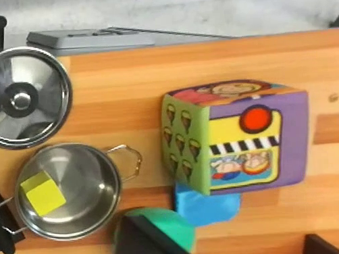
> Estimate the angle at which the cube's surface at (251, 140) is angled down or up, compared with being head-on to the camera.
19 degrees down
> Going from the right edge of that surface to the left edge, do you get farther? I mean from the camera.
nope
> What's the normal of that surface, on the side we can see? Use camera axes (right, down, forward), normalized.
[0.37, 0.25, -0.90]
